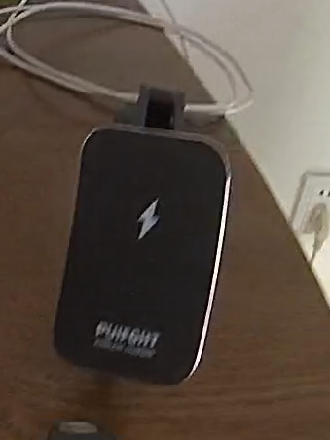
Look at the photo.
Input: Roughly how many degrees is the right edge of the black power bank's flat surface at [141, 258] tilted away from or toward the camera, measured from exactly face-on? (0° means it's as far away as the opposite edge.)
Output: toward the camera by 3°
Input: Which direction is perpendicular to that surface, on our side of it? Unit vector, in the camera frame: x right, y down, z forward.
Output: x=-0.01, y=-0.01, z=-1.00
